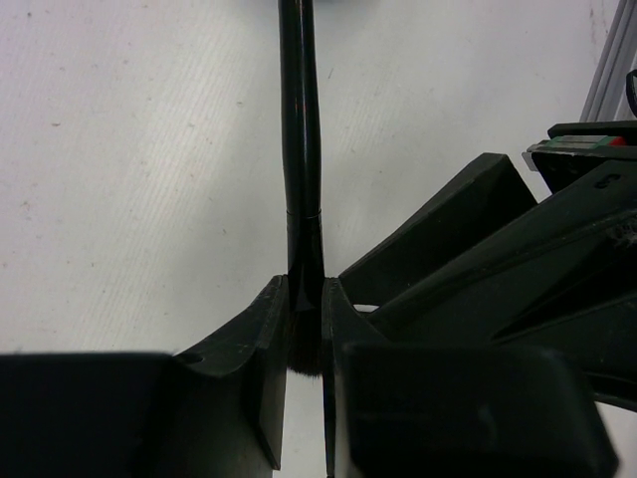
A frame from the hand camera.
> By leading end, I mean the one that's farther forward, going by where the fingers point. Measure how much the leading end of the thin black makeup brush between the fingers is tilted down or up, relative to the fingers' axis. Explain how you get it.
Ends: upper (x=296, y=0); lower (x=308, y=376)
Axis, lower to upper (right, down, forward): (-0.01, -0.90, -0.44)
Fingers: (0.00, -0.77, 0.64)
Result: 66° up
